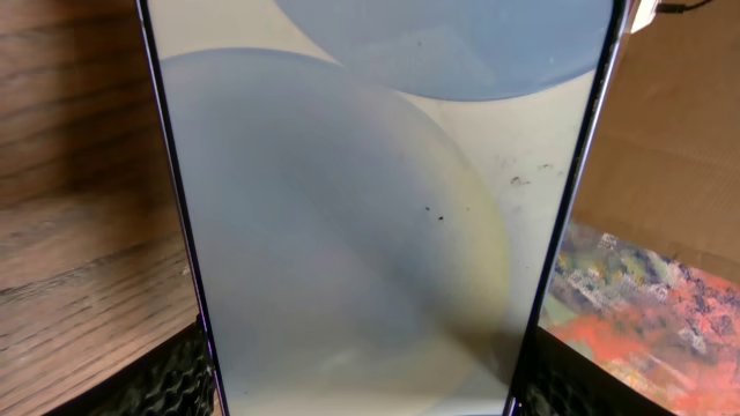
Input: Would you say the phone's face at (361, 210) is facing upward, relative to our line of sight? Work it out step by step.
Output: Normal (right, down, forward): (-0.02, 0.40, -0.92)
Result: No
